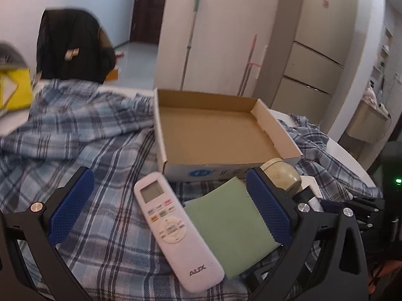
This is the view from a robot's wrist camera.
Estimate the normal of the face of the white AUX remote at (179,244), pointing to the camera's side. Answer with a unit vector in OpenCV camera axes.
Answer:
x=-0.18, y=-0.49, z=-0.85
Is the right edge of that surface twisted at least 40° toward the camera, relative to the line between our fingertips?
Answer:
Nope
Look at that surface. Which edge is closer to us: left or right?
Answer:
The right edge
